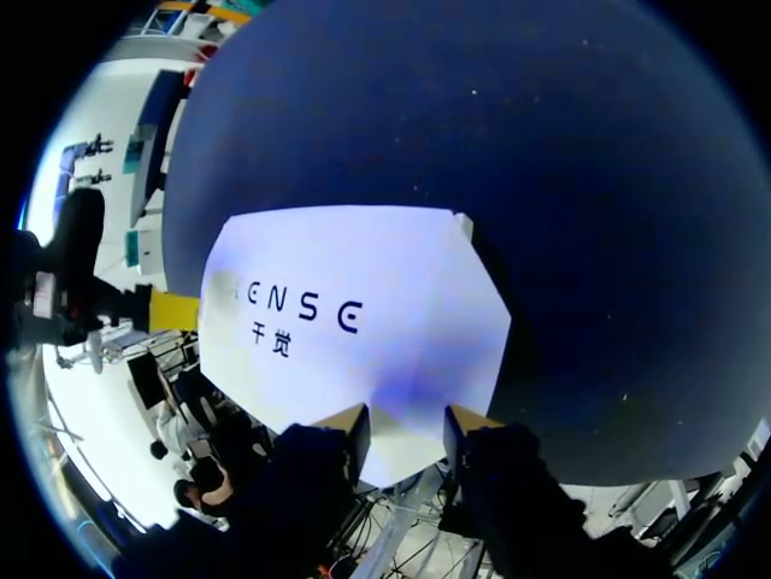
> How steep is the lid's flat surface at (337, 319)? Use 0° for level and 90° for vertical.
18°
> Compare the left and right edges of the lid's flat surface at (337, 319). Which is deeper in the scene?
Left
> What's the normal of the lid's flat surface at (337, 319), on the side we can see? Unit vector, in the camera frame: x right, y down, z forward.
(-0.41, -0.14, -0.90)
